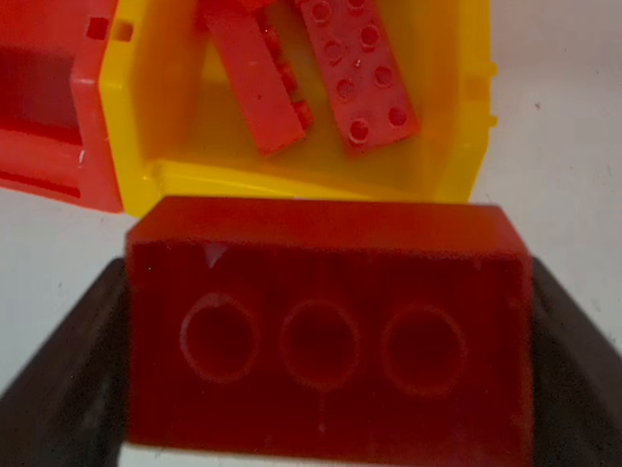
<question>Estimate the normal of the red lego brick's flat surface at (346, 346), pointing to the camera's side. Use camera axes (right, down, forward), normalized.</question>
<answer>x=-0.08, y=0.28, z=-0.96</answer>
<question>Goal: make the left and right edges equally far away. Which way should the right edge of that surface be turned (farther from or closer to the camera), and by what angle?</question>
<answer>turn it farther from the camera by 2 degrees</answer>
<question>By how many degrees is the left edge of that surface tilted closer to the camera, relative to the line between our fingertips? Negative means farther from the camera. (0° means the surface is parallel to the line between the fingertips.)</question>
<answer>-5</answer>
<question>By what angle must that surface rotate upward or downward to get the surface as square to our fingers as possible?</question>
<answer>turn it downward by 34 degrees</answer>
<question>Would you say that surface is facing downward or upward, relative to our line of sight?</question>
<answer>downward</answer>
